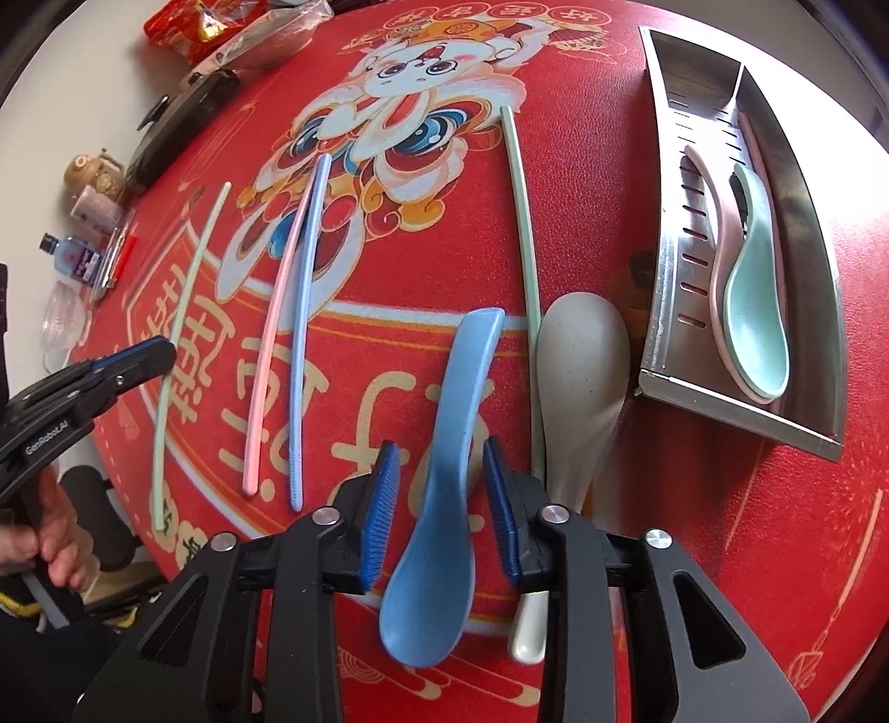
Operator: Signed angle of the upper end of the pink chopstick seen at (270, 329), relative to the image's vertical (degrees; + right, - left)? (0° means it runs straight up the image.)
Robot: 11
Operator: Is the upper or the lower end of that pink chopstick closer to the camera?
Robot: the lower end
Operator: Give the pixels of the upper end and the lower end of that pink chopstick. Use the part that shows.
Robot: (317, 168) and (250, 496)
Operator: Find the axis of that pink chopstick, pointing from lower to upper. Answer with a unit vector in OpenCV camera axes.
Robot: (0.07, -0.97, 0.23)
